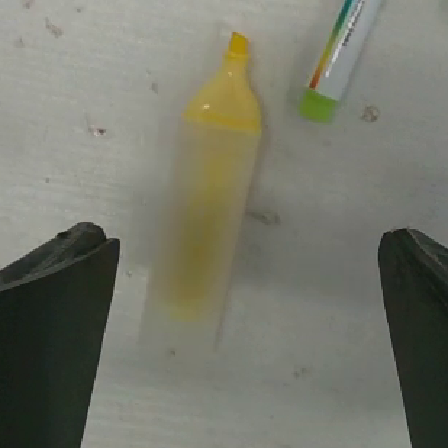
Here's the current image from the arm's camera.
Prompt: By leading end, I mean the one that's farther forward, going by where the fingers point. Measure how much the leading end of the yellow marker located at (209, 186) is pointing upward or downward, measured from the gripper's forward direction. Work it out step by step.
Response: Ends: upper (238, 34); lower (181, 342)
Axis, lower to upper (right, down, forward): (0.18, -0.91, -0.36)
Fingers: (0.03, -0.83, 0.56)
Result: 55° up.

